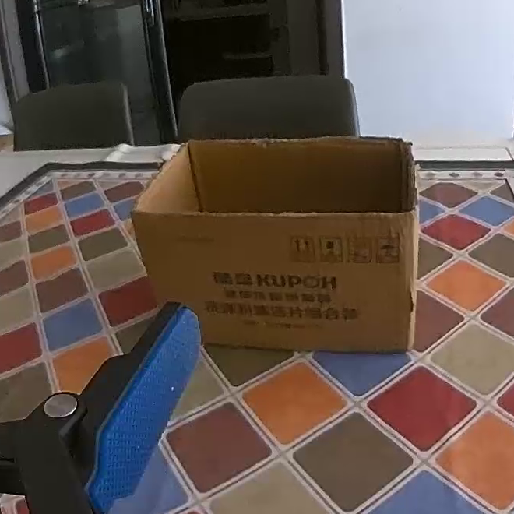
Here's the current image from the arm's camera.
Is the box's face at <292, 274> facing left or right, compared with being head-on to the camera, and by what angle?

Left by 13 deg.

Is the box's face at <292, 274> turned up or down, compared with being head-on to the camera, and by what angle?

Down by 40 deg.

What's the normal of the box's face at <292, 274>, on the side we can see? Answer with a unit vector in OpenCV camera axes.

[-0.23, 0.60, -0.76]

